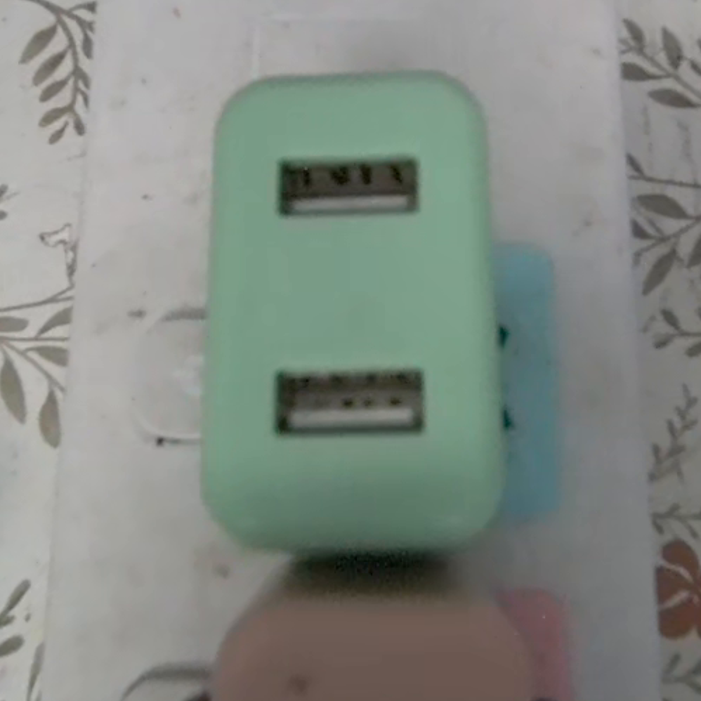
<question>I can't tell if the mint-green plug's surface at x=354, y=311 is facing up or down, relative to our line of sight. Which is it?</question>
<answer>up</answer>
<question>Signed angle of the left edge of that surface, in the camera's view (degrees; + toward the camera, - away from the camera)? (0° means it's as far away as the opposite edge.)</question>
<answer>-2</answer>
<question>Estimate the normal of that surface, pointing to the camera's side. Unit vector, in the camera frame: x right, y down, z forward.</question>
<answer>x=-0.04, y=-0.14, z=-0.99</answer>
